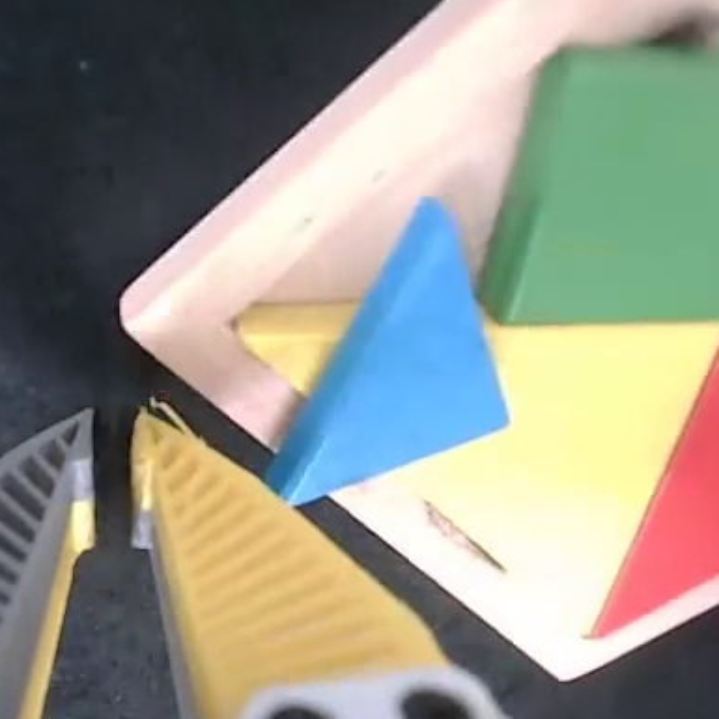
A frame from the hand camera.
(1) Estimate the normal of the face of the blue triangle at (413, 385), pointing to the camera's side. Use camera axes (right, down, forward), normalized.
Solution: [0.33, 0.49, -0.81]
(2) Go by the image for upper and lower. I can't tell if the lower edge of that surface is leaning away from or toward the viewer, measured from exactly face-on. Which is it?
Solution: Away.
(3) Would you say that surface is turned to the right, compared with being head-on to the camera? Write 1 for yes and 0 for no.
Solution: 1
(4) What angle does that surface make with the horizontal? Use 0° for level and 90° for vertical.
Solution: 7°.
